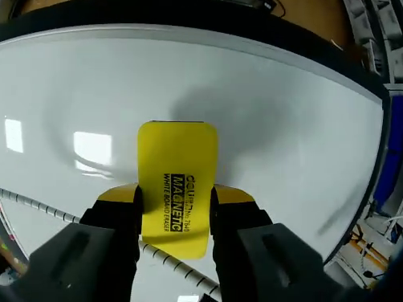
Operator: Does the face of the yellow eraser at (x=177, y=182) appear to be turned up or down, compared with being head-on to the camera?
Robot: Down.
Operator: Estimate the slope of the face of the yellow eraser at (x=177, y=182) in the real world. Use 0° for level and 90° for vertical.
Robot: 8°.
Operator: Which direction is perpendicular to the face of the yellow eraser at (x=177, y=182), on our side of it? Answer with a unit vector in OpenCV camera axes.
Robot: x=0.15, y=0.16, z=-0.98
